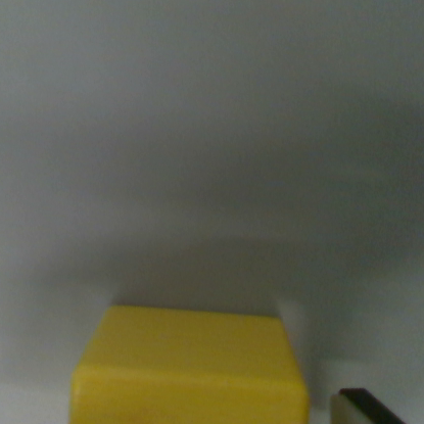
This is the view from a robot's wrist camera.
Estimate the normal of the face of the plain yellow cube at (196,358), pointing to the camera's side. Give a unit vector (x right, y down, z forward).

x=0.06, y=-0.99, z=-0.14

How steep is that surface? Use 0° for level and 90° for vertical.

89°

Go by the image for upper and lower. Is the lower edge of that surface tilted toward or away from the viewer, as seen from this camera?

toward

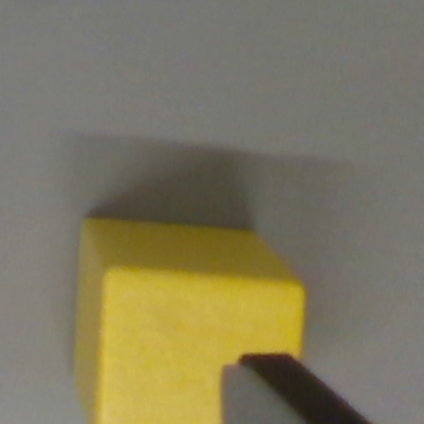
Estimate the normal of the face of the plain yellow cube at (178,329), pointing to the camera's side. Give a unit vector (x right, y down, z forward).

x=0.18, y=0.16, z=-0.97

